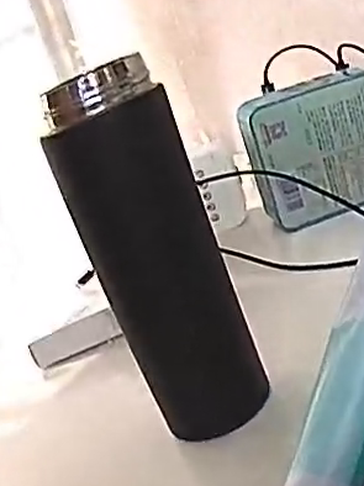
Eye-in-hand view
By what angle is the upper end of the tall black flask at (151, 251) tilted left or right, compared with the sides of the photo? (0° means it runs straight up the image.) 22° left
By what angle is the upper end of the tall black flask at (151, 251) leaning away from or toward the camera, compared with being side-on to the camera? 17° toward
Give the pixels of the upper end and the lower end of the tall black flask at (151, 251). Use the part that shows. (83, 72) and (228, 432)
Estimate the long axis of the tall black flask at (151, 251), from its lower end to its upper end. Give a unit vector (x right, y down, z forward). [-0.37, -0.89, -0.28]
